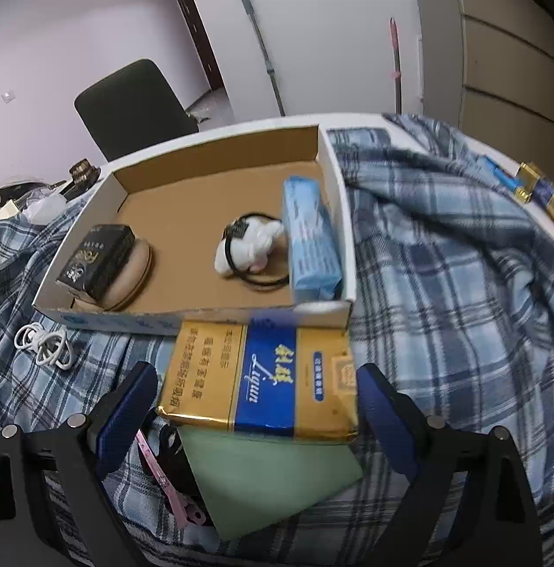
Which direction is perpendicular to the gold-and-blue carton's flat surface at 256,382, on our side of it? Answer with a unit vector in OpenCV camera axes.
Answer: [0.06, -0.70, -0.71]
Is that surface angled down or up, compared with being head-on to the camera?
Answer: up
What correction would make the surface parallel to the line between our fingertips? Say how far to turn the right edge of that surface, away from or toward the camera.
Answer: turn it away from the camera by 1 degree
